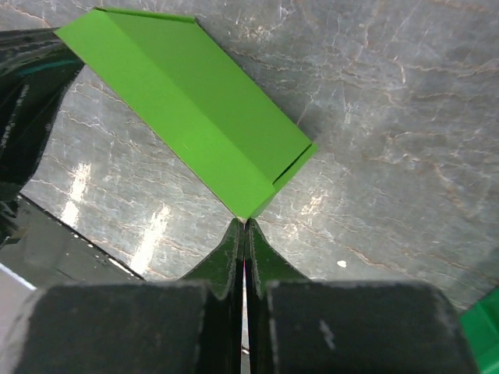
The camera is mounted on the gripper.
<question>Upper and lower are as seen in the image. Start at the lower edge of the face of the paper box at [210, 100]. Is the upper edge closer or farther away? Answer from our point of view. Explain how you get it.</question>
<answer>Normal (right, down, forward): x=0.61, y=-0.55, z=-0.57
Result: Farther away</answer>
